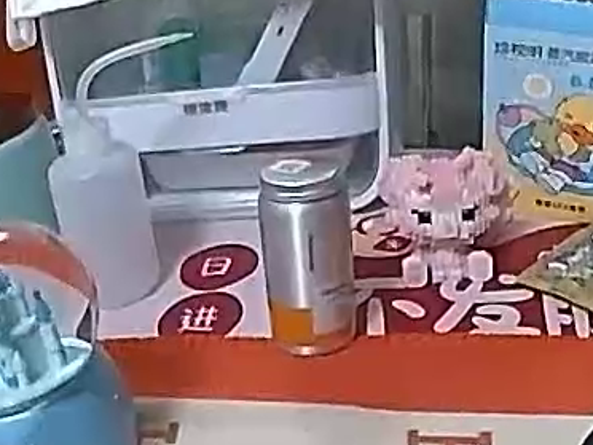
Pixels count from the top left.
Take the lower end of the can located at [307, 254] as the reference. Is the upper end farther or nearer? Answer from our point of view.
nearer
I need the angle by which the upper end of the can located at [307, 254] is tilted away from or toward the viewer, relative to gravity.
8 degrees away
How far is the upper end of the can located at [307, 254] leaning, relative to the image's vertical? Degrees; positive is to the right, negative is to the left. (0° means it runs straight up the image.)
-4
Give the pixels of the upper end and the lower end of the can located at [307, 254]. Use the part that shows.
[300, 155] and [315, 354]
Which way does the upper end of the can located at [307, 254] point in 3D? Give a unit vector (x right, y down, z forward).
(-0.08, -0.94, -0.33)
